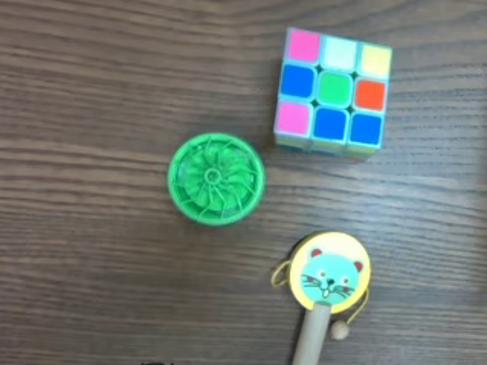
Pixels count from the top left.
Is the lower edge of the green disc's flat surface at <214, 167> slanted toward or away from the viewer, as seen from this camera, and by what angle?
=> 6° toward the viewer
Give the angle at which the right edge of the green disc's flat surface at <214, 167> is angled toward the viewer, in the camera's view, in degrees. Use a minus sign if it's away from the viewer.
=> 7
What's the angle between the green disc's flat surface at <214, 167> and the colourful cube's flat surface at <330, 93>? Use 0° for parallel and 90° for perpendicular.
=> 2°
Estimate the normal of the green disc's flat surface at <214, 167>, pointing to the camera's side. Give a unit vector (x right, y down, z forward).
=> [-0.08, -0.07, -0.99]
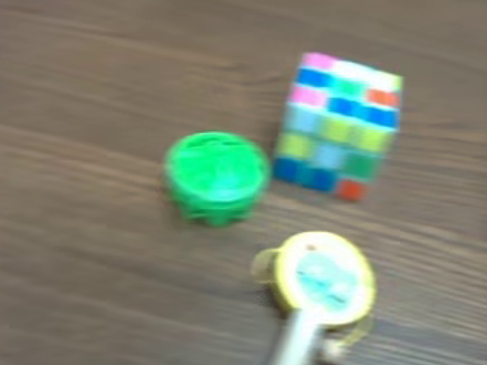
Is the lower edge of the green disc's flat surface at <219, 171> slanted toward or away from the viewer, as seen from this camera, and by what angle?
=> 43° toward the viewer
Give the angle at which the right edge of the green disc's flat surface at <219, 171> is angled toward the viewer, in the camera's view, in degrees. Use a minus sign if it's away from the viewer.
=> -8
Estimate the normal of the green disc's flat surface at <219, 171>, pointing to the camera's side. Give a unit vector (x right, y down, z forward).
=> [0.14, -0.66, -0.73]
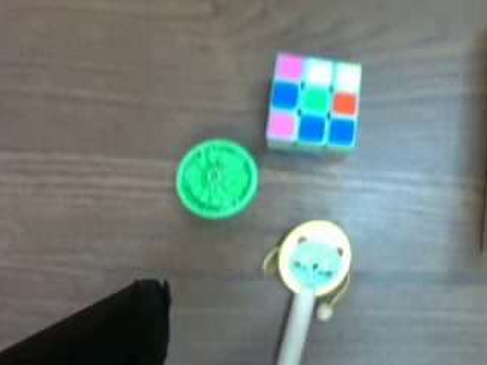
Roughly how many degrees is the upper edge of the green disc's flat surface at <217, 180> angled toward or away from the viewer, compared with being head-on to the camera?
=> 7° away from the viewer
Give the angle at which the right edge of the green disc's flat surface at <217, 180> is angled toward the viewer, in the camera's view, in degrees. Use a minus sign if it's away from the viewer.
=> 6
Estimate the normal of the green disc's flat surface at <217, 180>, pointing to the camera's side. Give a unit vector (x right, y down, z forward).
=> [-0.05, -0.12, -0.99]
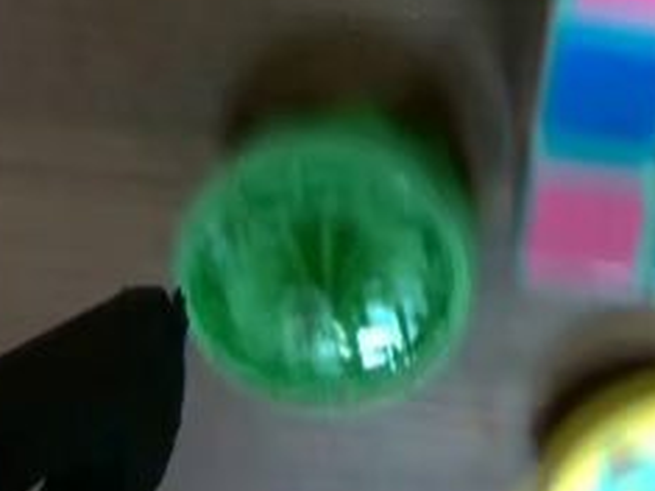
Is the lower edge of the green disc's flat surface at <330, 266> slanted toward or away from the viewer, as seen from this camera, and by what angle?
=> 28° away from the viewer
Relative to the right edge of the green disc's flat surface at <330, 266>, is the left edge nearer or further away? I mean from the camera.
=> further away
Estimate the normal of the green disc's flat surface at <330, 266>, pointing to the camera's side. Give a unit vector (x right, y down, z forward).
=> [-0.19, 0.45, -0.87]
